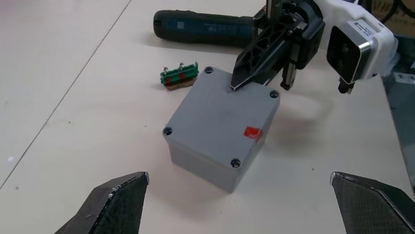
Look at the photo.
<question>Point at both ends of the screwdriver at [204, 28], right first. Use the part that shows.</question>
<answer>[253, 33] and [153, 24]</answer>
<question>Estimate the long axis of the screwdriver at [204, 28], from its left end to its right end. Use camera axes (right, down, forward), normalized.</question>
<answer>x=0.99, y=0.10, z=-0.05</answer>
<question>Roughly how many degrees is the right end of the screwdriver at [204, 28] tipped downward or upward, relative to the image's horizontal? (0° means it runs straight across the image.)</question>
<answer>5 deg downward</answer>
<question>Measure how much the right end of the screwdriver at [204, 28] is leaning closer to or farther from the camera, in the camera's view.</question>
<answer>5 deg closer to the camera</answer>
